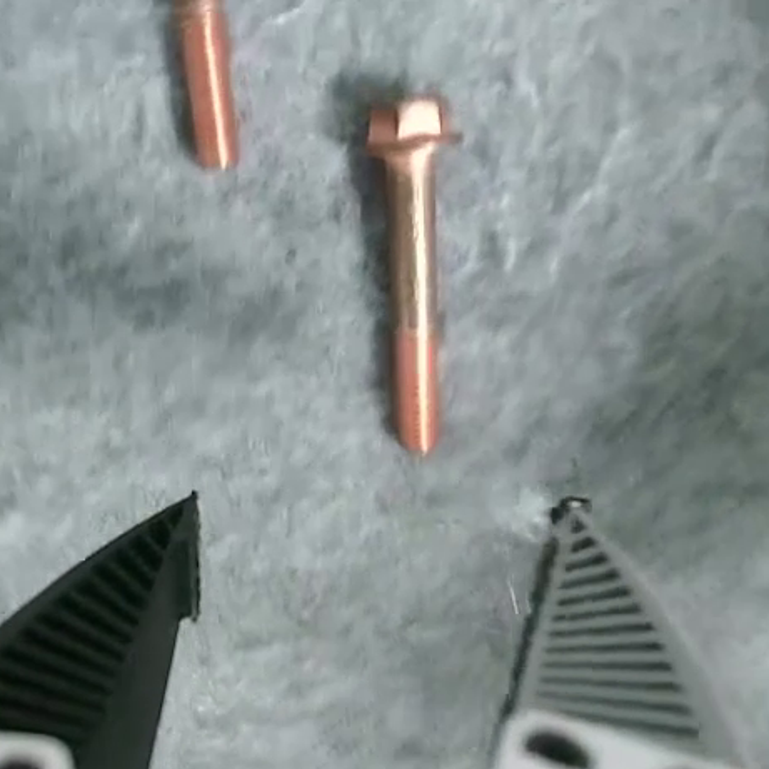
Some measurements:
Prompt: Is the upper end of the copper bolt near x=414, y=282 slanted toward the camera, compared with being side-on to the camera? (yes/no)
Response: yes

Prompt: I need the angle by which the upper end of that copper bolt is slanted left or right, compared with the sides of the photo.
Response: left by 2 degrees

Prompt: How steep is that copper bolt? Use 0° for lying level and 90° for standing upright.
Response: 6 degrees

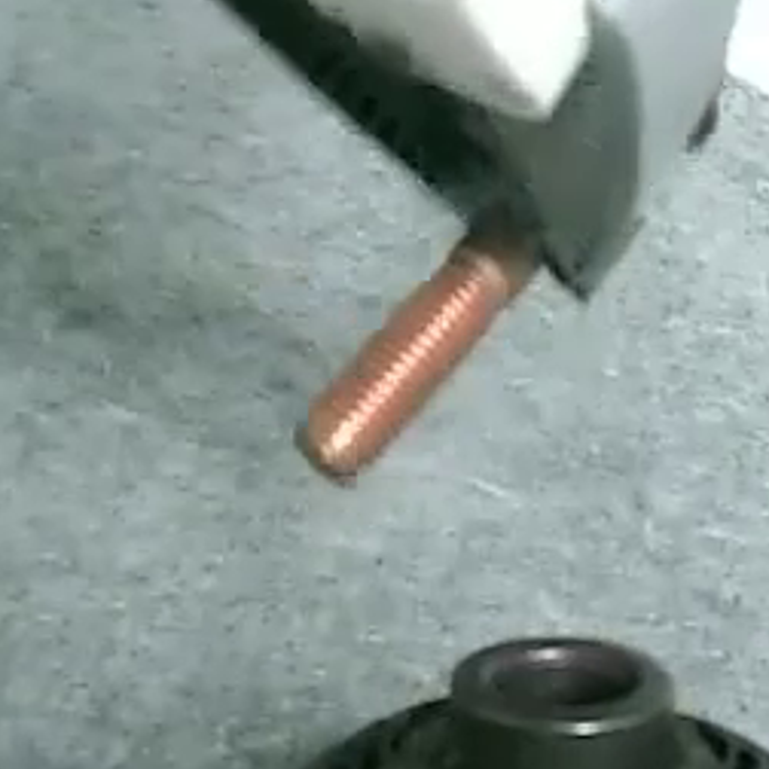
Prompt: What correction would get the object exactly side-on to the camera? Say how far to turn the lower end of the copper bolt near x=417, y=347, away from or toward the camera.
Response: turn it away from the camera by 25 degrees

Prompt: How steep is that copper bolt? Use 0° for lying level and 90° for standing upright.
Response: 25 degrees

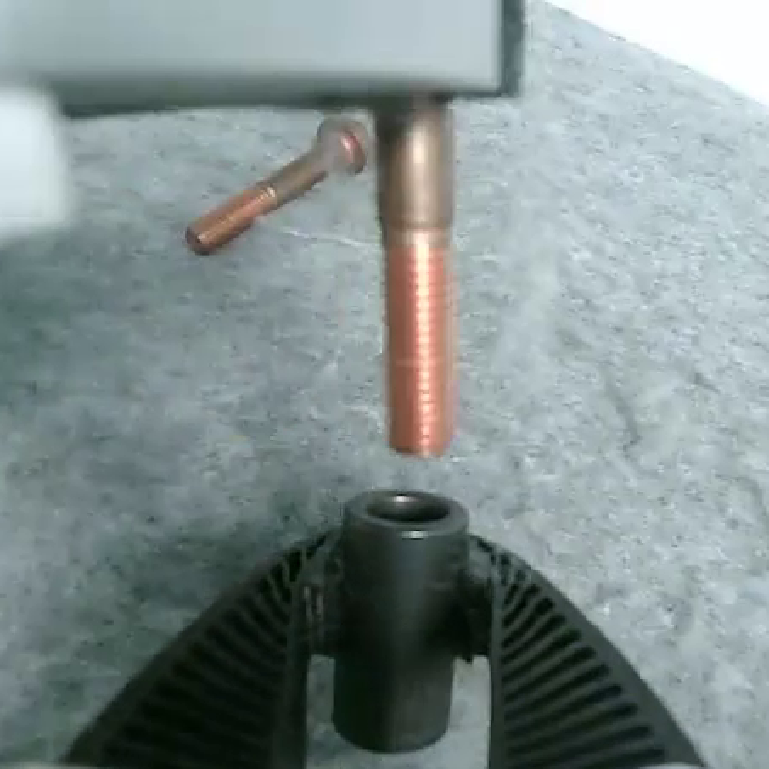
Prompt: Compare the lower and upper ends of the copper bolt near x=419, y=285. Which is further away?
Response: the lower end

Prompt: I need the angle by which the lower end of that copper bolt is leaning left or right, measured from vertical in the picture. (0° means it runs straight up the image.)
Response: right by 1 degree

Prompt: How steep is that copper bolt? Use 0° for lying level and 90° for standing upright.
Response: 55 degrees

